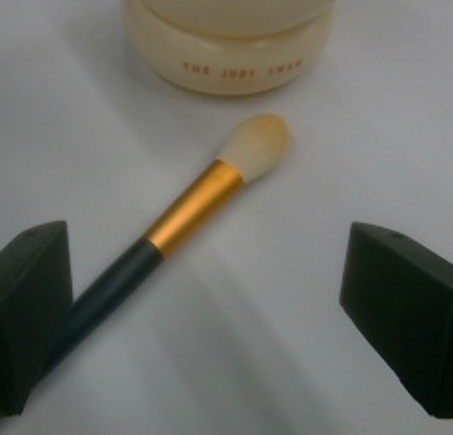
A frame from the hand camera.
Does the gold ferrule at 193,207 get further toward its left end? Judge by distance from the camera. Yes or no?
no
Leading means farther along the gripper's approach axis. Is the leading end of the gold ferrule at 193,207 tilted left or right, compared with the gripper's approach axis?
right
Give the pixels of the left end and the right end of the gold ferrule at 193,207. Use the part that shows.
153,246 and 233,168
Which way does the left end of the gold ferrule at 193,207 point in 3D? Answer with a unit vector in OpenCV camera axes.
(-0.63, 0.66, -0.42)
